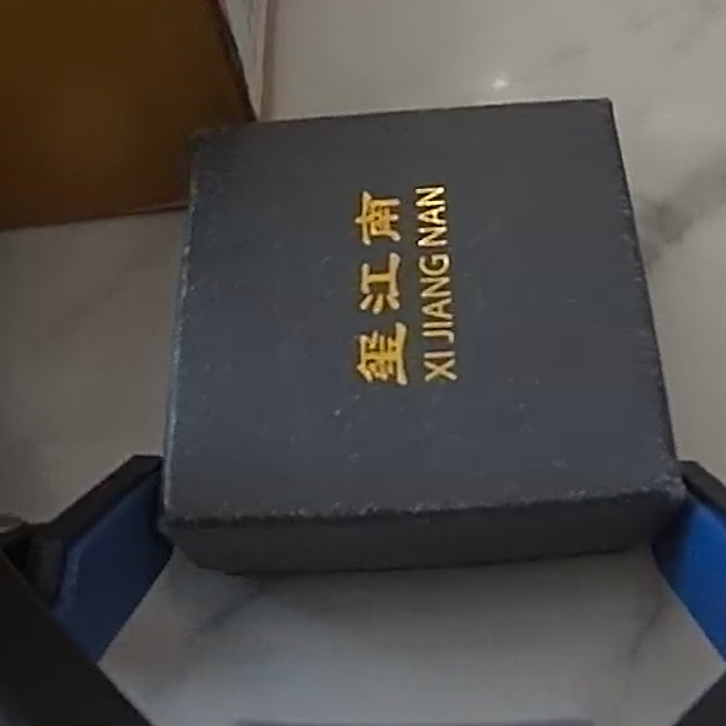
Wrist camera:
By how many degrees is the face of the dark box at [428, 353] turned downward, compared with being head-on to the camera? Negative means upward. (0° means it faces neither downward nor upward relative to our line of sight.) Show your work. Normal (right, down, forward): [-0.09, -0.44, -0.89]
Result: -27
